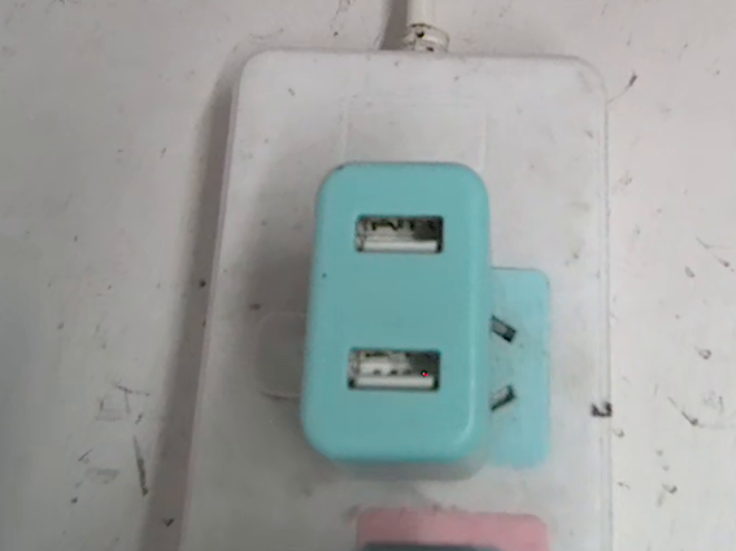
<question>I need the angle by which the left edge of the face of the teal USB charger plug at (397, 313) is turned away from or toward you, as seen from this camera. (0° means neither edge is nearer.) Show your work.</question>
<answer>Normal (right, down, forward): x=-0.11, y=-0.19, z=-0.98
Result: Away by 4 deg.</answer>
